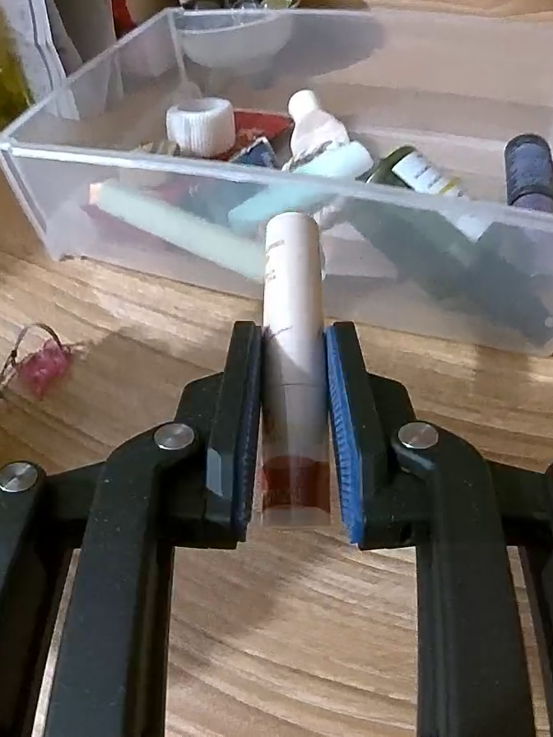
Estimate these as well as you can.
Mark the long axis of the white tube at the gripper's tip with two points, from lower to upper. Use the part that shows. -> 297,525 and 289,212
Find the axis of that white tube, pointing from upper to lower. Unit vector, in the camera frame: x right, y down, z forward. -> (0.00, 0.90, -0.44)
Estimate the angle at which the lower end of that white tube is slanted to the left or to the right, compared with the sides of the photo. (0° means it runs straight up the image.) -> 1° to the right.
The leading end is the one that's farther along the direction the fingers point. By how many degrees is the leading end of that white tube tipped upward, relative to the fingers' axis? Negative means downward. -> 32
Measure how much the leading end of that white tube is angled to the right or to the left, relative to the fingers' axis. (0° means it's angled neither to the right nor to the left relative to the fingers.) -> 1° to the left.
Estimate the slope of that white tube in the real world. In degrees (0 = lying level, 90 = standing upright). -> 5°.
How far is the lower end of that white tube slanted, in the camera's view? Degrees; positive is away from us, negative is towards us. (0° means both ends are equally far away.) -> -29
